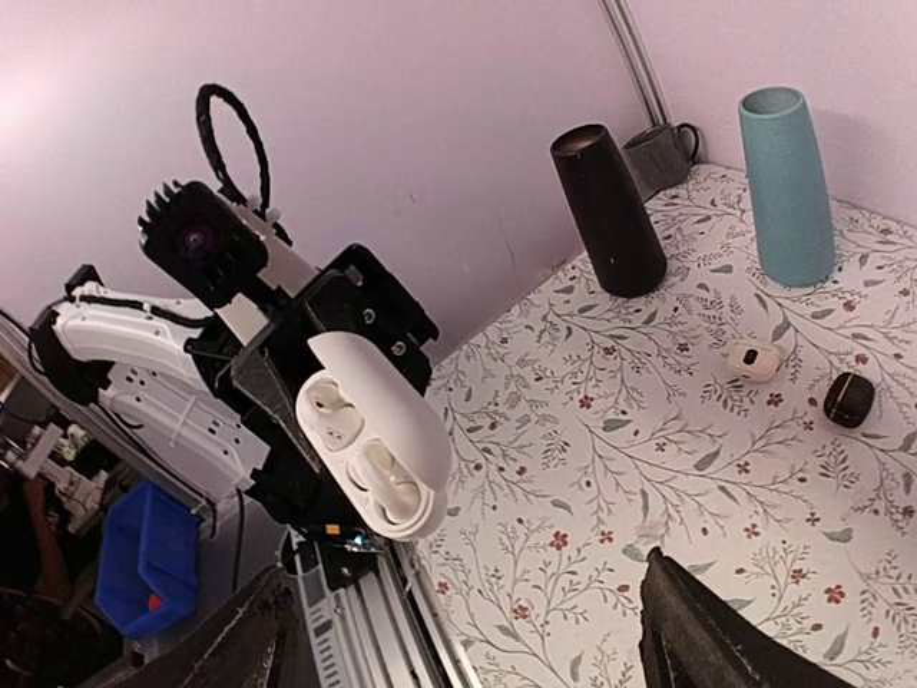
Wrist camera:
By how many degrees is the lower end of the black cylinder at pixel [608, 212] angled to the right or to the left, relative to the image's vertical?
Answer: 22° right
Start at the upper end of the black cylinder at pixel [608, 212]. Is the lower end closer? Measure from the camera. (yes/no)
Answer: no
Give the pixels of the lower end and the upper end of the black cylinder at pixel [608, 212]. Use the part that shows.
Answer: [640, 295] and [572, 130]
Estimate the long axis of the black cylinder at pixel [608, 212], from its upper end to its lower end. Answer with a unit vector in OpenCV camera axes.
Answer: [0.48, 0.69, 0.54]
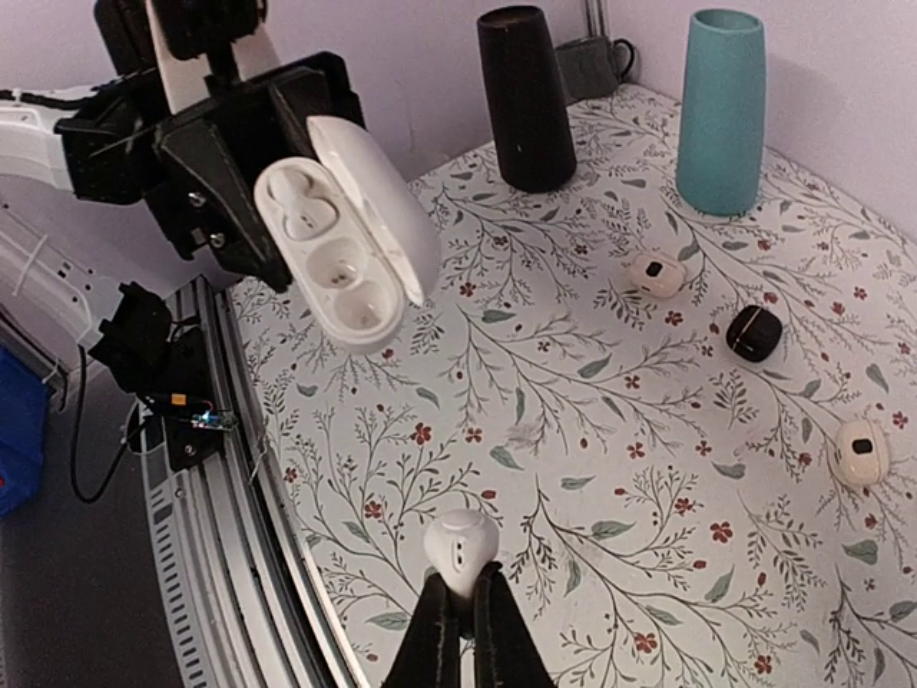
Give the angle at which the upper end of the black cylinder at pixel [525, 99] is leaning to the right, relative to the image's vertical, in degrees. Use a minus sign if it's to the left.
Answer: -9
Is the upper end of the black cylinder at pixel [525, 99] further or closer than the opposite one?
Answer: closer
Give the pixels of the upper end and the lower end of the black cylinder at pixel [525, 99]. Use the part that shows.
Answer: [509, 6] and [537, 191]
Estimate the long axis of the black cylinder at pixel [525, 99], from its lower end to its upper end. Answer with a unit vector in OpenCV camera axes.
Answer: [-0.20, -0.62, -0.76]
